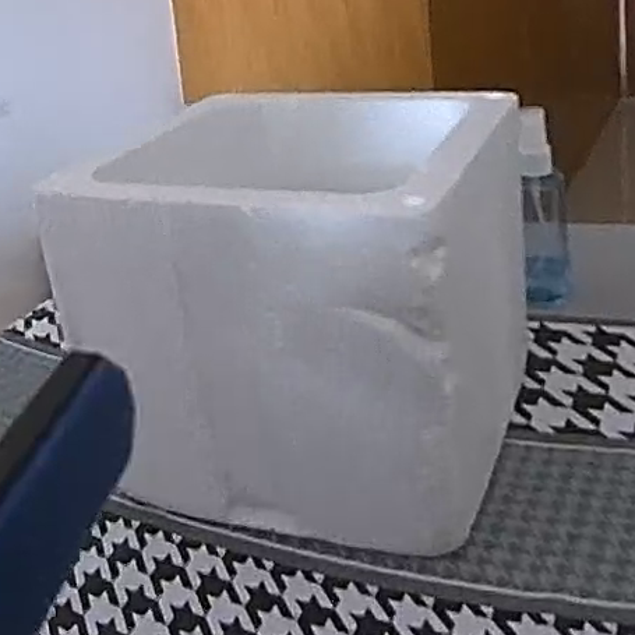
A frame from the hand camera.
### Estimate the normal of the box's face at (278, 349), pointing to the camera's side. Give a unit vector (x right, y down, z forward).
[-0.36, 0.46, -0.81]

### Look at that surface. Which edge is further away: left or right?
Left.

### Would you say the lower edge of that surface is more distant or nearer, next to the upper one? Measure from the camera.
More distant.

